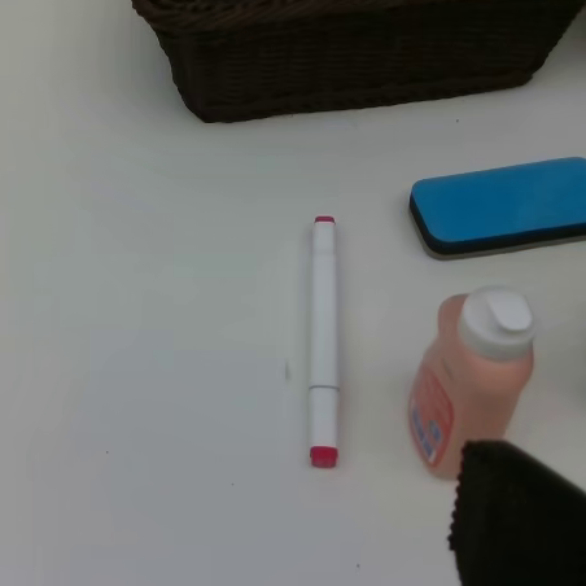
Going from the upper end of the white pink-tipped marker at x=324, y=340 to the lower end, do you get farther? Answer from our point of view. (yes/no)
No.
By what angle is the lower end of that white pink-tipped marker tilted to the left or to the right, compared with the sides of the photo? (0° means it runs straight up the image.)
0°.
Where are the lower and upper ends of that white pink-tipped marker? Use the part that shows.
x=324, y=468 and x=323, y=217
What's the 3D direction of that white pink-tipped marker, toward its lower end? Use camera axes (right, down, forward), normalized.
[-0.02, 0.78, -0.62]
